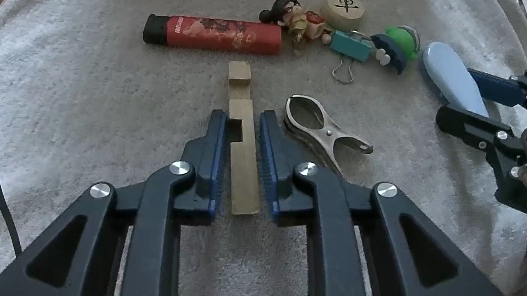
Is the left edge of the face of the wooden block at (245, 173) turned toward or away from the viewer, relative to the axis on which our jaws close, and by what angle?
2 degrees away from the viewer
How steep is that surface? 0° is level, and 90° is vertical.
7 degrees
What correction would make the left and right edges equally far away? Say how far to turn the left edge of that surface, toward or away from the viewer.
0 degrees
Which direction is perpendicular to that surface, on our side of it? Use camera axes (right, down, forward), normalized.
[0.06, -0.18, -0.98]
